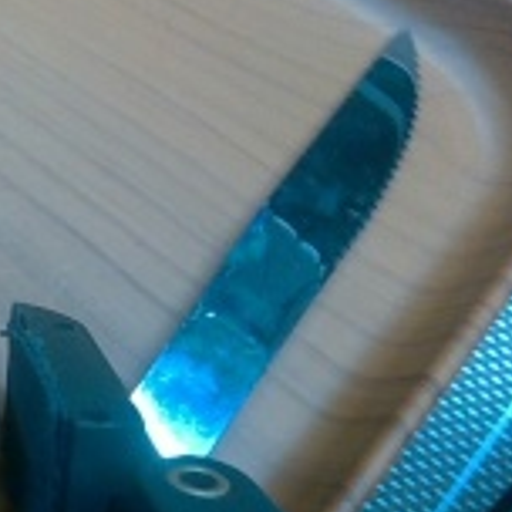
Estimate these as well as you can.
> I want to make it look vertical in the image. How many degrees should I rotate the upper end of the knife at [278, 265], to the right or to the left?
turn it 34 deg left
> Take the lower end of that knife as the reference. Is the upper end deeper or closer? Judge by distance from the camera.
deeper
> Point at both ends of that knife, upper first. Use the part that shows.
[430, 41] and [153, 449]
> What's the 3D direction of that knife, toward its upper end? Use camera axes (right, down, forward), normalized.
x=0.43, y=-0.68, z=0.59
